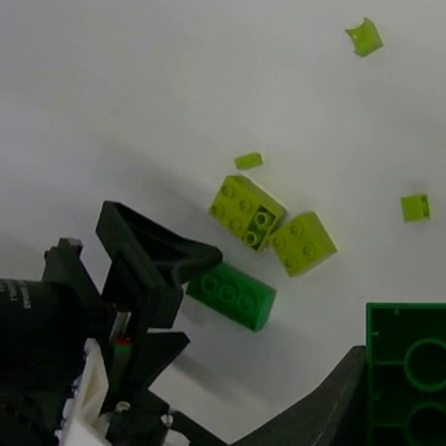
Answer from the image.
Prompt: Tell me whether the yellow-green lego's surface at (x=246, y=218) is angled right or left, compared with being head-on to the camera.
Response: Left.

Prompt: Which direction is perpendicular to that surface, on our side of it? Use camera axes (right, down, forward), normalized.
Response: (-0.60, 0.07, -0.80)

